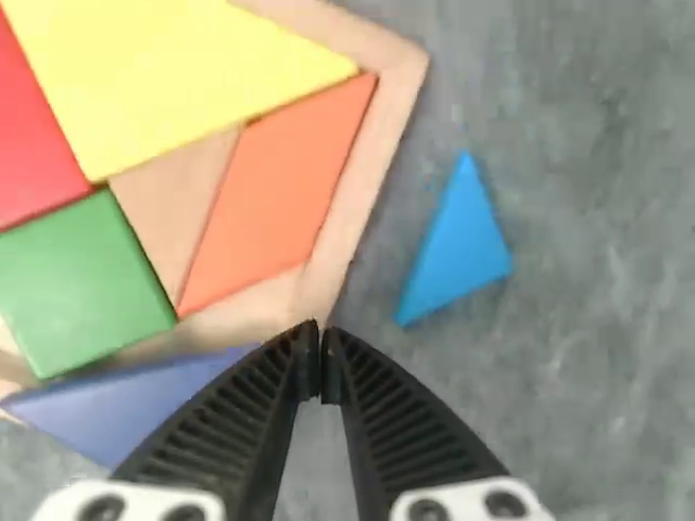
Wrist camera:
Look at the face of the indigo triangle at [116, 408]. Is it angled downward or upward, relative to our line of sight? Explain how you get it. Normal (right, down, forward): (0.14, 0.13, -0.98)
Result: Down
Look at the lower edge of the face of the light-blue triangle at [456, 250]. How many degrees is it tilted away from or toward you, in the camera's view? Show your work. Normal (right, down, forward): (0.06, 0.15, -0.99)
Result: 8 deg away
